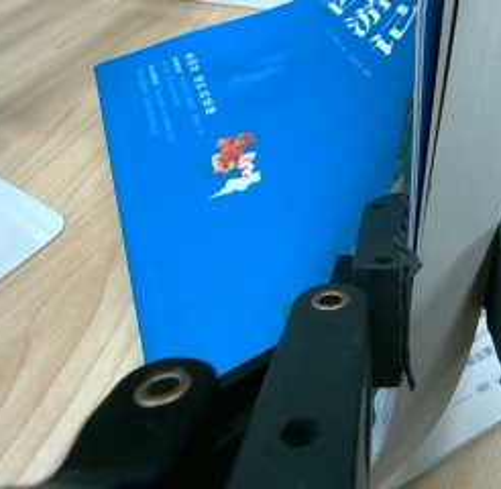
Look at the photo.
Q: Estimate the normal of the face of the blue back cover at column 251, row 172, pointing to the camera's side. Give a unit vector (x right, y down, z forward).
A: [-0.40, -0.51, -0.76]
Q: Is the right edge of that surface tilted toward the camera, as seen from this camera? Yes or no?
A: yes
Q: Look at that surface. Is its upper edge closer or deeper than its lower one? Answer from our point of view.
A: deeper
